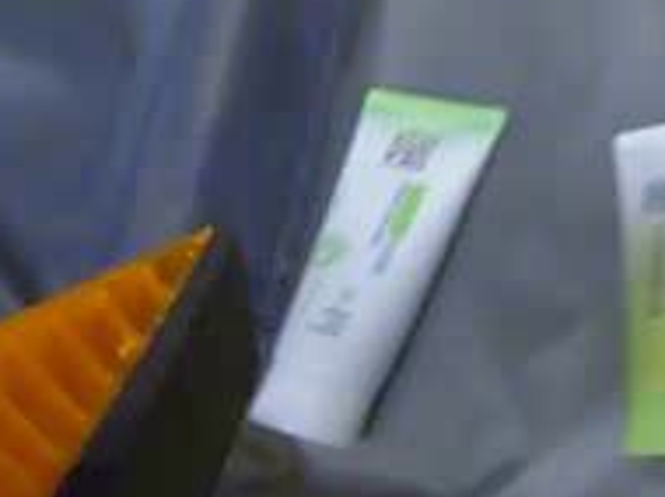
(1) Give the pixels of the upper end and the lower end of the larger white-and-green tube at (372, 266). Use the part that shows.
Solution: (443, 90) and (299, 440)
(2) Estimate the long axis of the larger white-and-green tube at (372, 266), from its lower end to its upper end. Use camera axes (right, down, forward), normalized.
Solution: (0.34, -0.92, 0.16)
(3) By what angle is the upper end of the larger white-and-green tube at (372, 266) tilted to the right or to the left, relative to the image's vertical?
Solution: to the right by 22 deg
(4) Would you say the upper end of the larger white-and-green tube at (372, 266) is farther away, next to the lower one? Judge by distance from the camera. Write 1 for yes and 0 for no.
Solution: 1
